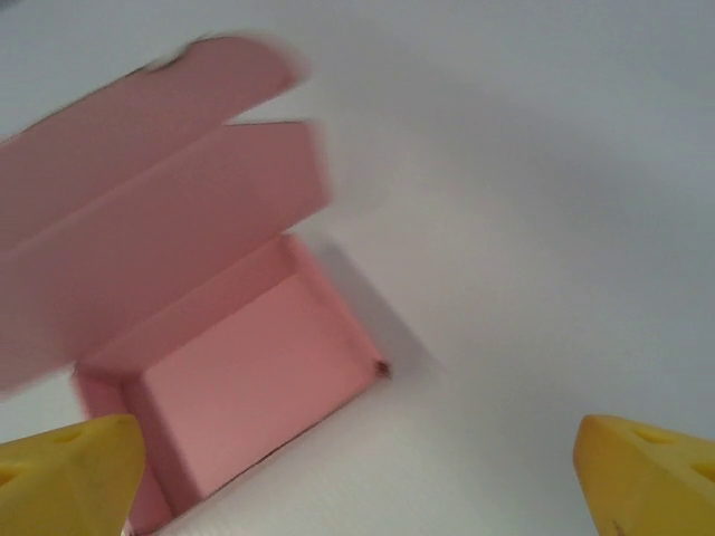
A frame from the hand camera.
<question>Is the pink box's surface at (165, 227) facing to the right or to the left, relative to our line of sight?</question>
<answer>to the right</answer>
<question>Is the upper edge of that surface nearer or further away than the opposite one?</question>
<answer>nearer</answer>
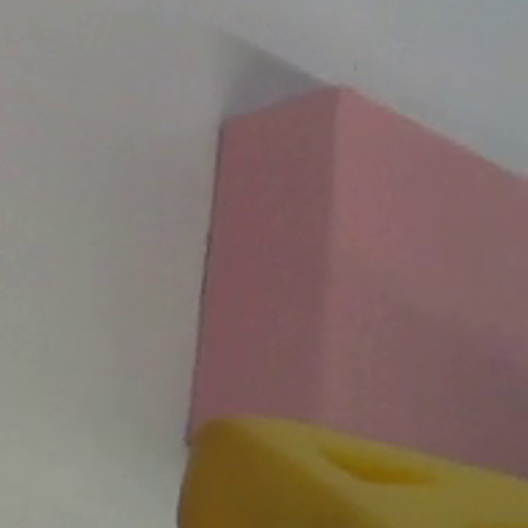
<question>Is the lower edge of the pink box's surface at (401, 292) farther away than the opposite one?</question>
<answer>nope</answer>
